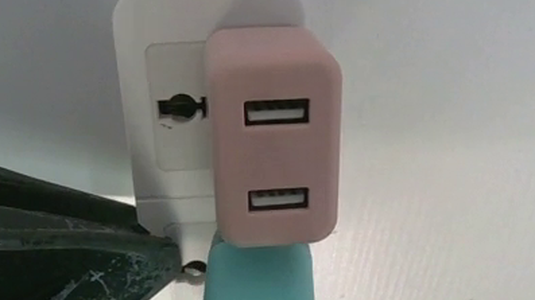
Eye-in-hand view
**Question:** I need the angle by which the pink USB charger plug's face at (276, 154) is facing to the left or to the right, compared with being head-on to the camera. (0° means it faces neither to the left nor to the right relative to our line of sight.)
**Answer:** Right by 6°.

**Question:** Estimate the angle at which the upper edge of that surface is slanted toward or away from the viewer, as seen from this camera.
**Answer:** Toward by 16°.

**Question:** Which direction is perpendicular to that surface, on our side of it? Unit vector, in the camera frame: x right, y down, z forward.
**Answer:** [0.09, 0.27, -0.96]

